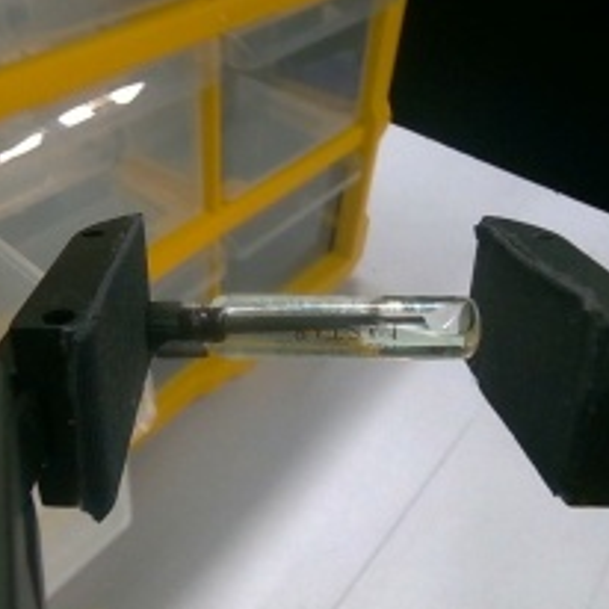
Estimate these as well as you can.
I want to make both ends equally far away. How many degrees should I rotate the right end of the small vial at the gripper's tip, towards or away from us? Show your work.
Ends: right (477, 329); left (155, 328)
Axis, left to right (right, down, forward): x=1.00, y=0.00, z=0.02
Result: turn it 2° towards us
